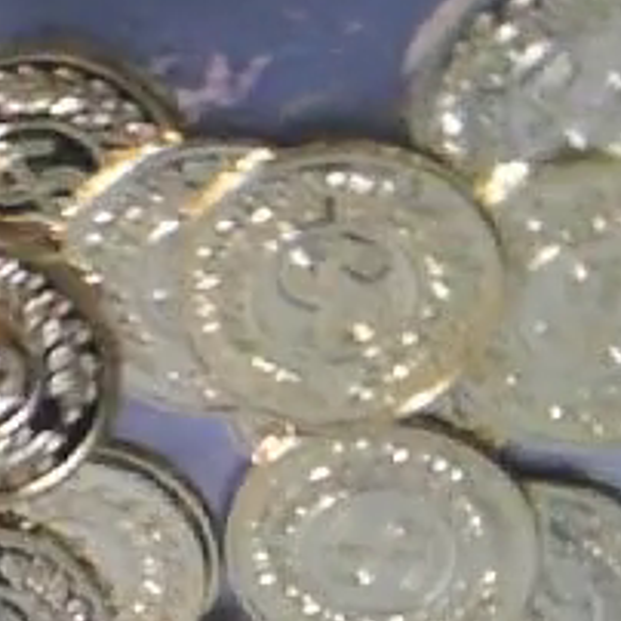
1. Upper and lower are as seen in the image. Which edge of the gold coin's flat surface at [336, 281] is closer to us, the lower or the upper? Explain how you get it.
Normal (right, down, forward): x=0.10, y=0.37, z=-0.92
Result: The upper edge.
